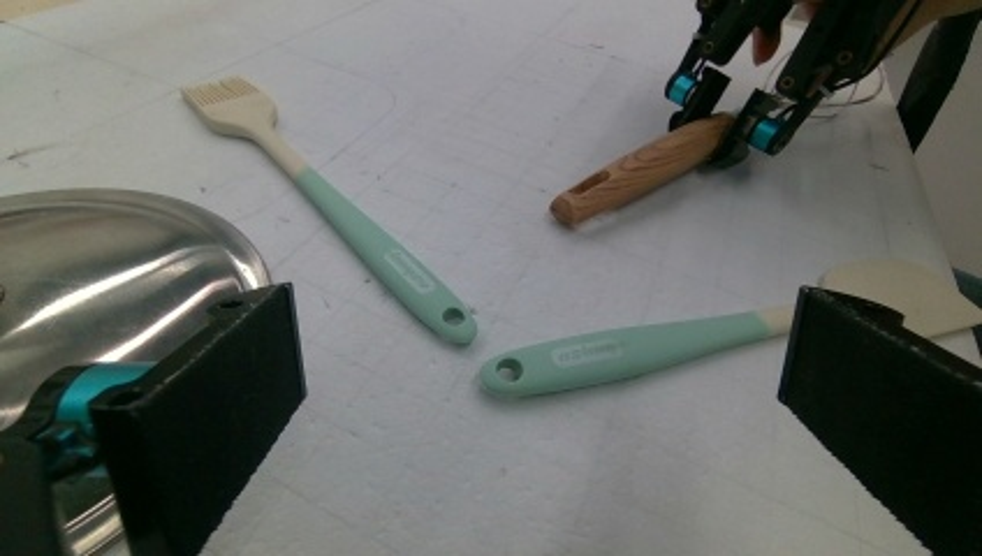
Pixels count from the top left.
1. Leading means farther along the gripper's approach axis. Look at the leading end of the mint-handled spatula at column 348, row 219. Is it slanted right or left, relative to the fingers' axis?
Left.
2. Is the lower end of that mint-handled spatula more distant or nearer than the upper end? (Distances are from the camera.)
Nearer.
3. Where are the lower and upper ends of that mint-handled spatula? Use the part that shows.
column 469, row 341 and column 203, row 72
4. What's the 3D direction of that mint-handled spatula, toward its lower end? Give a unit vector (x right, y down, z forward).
(0.66, 0.59, -0.47)
